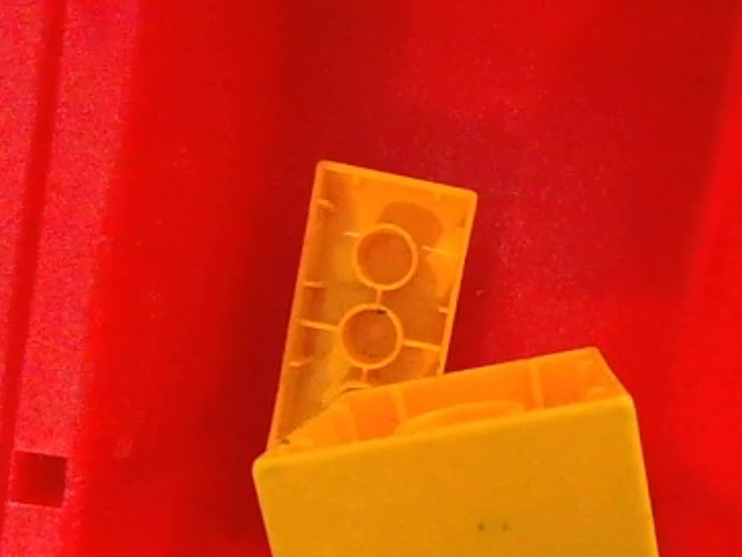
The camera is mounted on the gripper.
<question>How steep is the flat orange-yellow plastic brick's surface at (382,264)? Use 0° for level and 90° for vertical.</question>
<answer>3°</answer>
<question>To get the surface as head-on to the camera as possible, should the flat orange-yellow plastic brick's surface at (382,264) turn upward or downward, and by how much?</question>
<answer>turn it downward by 3°</answer>
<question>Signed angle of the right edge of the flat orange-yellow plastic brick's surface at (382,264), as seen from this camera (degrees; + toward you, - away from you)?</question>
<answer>5</answer>
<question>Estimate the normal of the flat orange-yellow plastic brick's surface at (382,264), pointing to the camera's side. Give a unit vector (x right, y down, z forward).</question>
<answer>(-0.11, -0.04, -0.99)</answer>
